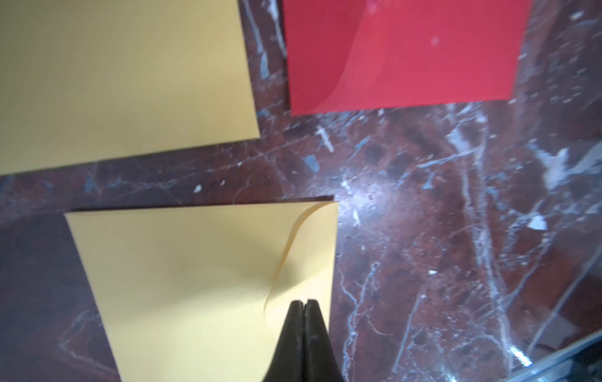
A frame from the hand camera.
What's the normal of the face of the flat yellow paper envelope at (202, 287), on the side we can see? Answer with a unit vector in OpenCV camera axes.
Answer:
x=0.17, y=0.30, z=-0.94
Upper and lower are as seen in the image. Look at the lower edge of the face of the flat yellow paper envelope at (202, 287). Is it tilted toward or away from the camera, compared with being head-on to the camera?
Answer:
away from the camera
